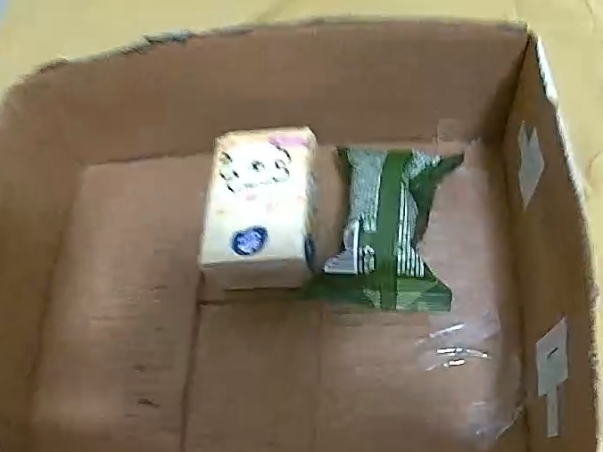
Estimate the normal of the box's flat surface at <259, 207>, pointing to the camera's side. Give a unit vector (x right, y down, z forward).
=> [-0.12, -0.50, -0.86]
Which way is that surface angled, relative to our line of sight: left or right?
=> Left
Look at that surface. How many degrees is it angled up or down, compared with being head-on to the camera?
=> Up by 33°
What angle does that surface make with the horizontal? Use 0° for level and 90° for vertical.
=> 2°
